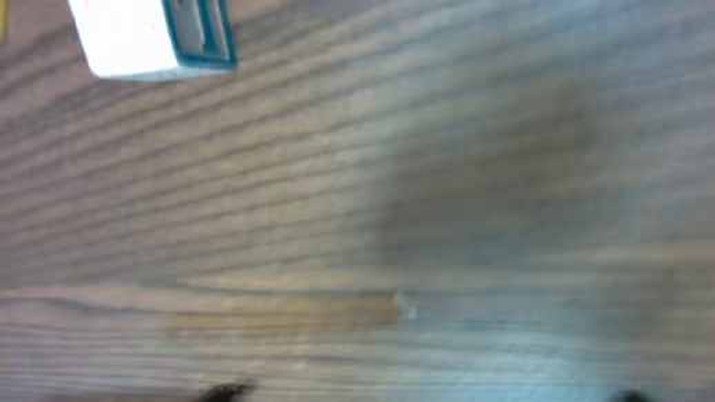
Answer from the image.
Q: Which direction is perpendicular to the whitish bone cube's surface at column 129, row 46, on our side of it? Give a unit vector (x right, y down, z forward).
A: (-0.32, 0.30, -0.90)
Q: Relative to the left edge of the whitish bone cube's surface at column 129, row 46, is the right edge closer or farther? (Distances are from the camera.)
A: Closer
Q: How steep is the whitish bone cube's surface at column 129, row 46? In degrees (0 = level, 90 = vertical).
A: 5 degrees
